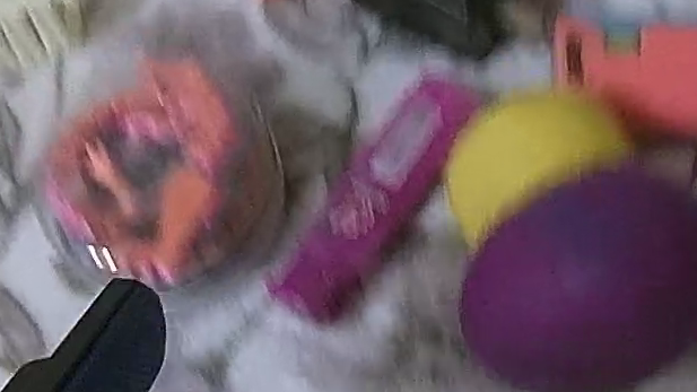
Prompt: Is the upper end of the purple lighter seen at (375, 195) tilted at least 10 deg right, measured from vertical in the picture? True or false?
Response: True.

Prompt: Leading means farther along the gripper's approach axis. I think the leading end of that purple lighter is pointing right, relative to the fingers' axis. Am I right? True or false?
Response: True.

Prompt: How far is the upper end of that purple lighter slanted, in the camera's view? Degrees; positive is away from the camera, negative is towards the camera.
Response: 24

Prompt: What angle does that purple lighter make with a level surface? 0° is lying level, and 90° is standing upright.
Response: 0 deg.

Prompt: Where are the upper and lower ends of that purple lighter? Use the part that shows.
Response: (451, 75) and (300, 315)

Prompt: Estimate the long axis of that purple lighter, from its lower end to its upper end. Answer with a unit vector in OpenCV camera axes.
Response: x=0.51, y=-0.78, z=0.37

